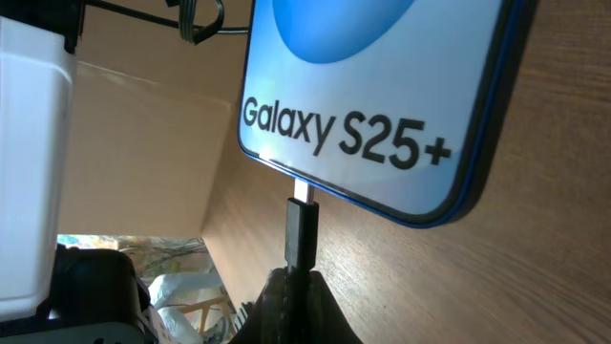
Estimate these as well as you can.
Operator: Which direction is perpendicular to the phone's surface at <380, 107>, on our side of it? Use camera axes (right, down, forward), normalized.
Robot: x=-0.71, y=-0.01, z=-0.71
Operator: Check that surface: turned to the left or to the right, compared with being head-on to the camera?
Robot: Left
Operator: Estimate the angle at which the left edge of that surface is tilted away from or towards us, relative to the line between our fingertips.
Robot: 45° away
